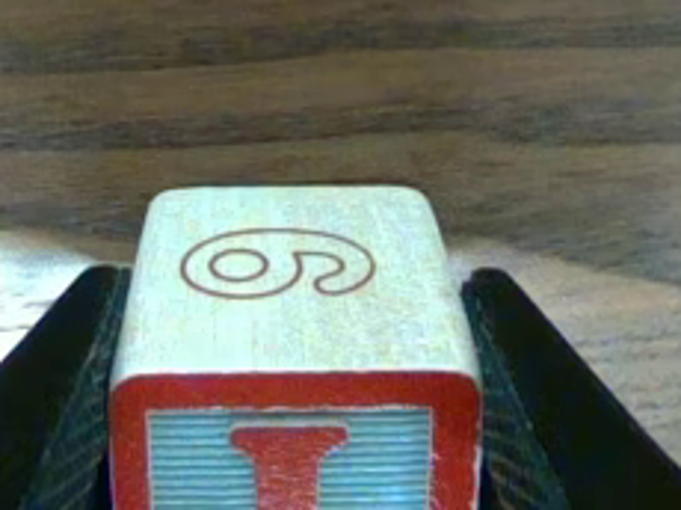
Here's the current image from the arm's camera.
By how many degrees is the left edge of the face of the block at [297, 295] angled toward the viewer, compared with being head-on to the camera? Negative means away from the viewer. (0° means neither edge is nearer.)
-3

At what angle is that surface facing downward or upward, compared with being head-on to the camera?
54 degrees up.

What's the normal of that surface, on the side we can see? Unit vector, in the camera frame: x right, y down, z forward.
[-0.01, -0.83, -0.55]

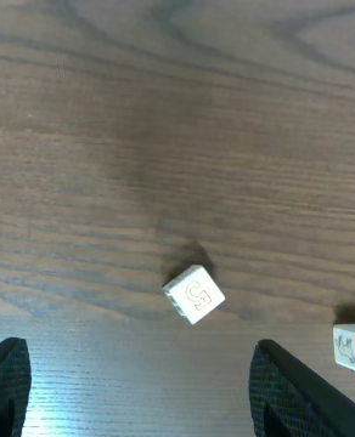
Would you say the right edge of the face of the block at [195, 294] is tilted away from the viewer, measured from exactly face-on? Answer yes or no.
Yes.

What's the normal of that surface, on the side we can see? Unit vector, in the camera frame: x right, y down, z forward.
[0.22, -0.10, -0.97]

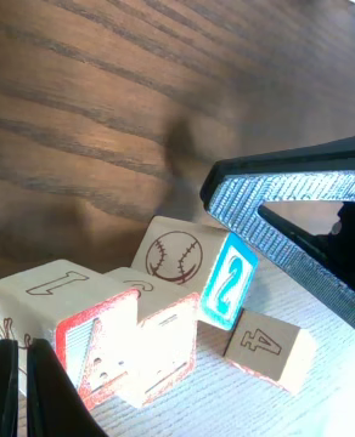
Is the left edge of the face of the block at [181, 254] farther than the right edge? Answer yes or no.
Yes.

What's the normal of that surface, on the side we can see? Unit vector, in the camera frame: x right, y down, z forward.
[-0.40, -0.41, -0.82]

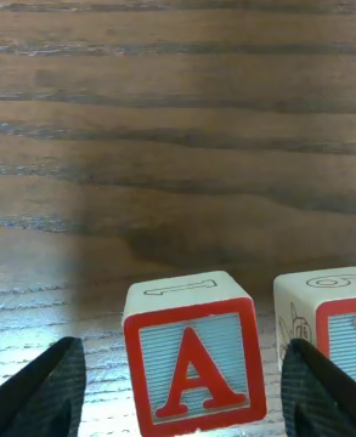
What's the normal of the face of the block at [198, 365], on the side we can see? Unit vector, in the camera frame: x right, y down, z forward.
[0.08, 0.06, -1.00]

